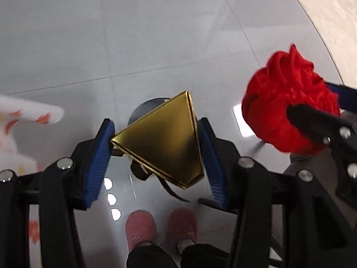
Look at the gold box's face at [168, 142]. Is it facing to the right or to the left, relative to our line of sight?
Right.
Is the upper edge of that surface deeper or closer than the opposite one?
Closer.
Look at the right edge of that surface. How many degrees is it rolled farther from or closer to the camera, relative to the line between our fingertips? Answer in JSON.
{"direction": "farther", "degrees": 5}
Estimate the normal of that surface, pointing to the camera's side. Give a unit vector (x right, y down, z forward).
(0.20, 0.15, -0.97)
